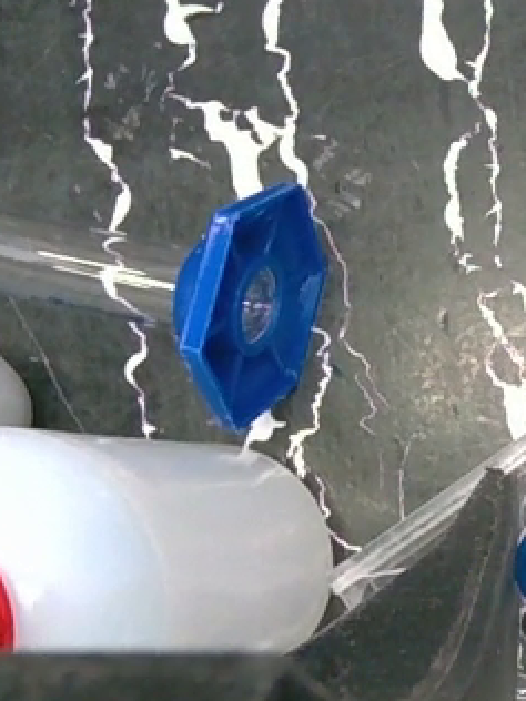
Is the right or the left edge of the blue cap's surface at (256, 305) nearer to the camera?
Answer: the left edge
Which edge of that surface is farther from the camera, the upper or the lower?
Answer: the lower edge
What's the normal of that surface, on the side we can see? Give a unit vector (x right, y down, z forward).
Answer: (0.87, 0.18, -0.47)
